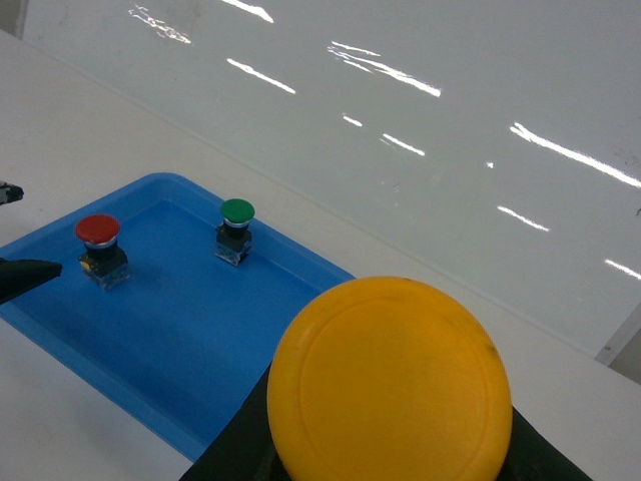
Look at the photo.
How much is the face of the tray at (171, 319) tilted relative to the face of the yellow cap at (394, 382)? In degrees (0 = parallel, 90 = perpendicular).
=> 29 degrees
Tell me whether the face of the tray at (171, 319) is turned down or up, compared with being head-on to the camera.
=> up
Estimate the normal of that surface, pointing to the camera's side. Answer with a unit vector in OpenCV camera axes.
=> (0.25, -0.72, -0.64)
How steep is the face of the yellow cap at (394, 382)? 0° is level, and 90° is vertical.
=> 29 degrees
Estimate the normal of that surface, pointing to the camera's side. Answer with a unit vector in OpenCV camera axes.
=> (-0.02, -0.40, -0.92)
